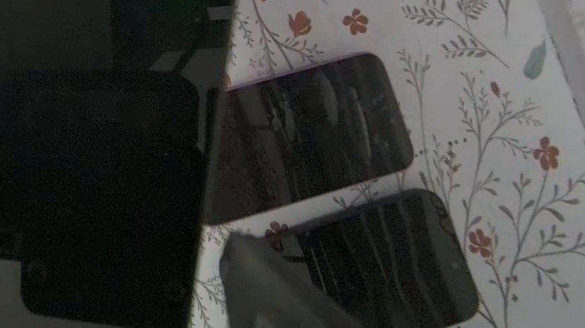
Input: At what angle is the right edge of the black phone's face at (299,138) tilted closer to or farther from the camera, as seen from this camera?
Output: Farther by 33 degrees
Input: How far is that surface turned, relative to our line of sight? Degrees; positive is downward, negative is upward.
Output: 4
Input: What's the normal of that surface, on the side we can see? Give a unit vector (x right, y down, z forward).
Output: (0.53, 0.10, -0.84)
